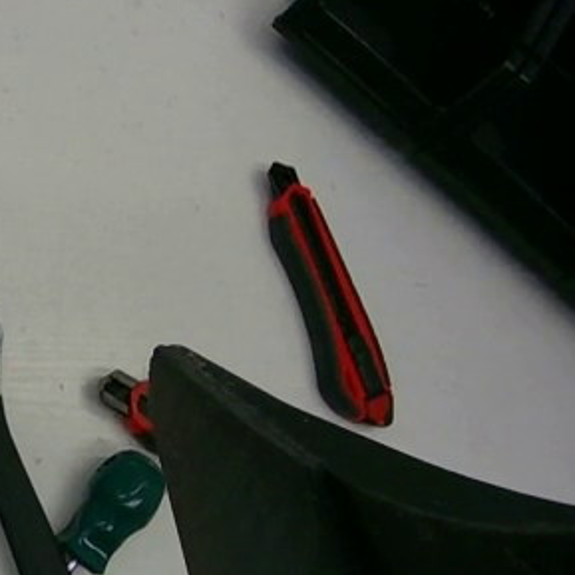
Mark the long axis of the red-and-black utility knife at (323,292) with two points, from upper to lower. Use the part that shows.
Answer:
(275,163) and (374,427)
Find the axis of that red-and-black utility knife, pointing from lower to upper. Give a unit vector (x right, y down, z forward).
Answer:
x=-0.32, y=-0.95, z=0.07
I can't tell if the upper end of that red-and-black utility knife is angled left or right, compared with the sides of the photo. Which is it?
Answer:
Left.
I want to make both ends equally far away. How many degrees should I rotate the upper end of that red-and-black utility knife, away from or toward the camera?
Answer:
Turn it 3 degrees toward the camera.
